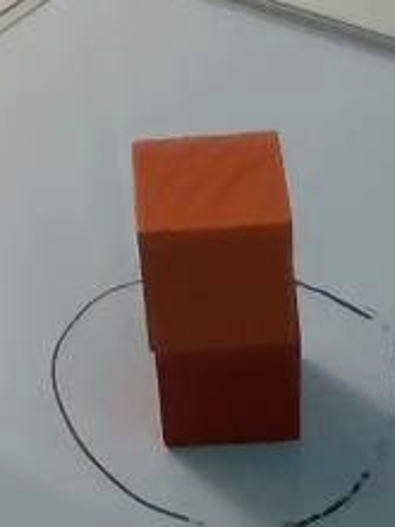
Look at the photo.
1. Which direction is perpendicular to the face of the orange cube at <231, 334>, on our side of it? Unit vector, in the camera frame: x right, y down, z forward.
[0.03, 0.64, -0.77]
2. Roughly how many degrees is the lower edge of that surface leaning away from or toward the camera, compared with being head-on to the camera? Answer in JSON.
{"direction": "away", "degrees": 43}
